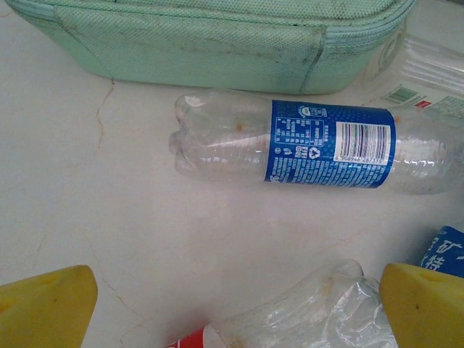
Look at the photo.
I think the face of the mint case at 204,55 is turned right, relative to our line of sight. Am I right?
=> No.
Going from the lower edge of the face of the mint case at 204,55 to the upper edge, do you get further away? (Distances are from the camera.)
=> No.
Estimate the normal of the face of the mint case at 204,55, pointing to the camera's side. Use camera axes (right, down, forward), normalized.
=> x=-0.12, y=0.99, z=-0.12
